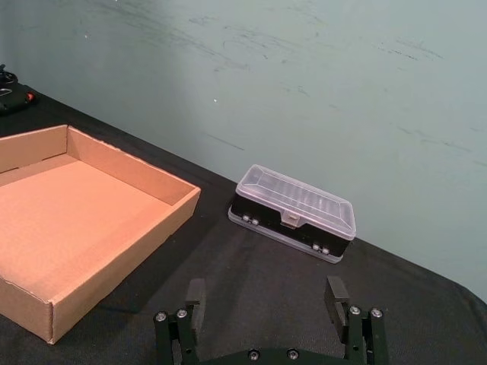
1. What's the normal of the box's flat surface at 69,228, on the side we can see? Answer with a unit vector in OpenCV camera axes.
(0.31, -0.84, -0.44)
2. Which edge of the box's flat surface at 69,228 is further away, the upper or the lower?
The upper edge
